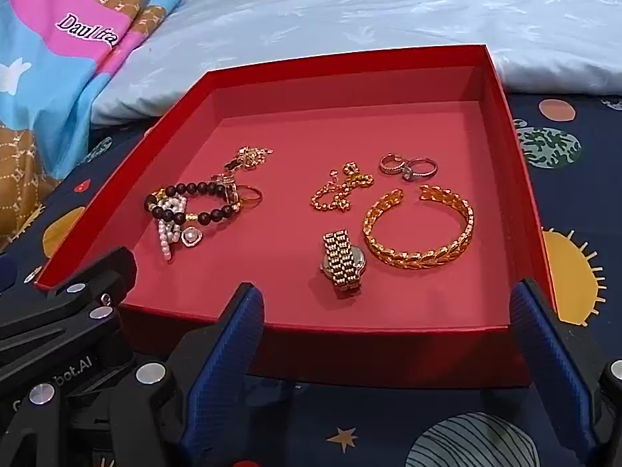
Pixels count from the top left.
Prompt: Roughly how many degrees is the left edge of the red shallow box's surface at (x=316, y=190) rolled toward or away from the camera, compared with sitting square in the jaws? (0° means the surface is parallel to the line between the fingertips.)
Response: 7 deg away

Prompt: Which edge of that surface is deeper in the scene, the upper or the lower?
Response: upper

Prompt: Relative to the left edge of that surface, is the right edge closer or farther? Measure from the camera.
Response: closer

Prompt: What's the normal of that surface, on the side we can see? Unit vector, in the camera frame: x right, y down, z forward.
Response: (-0.24, -0.69, -0.69)

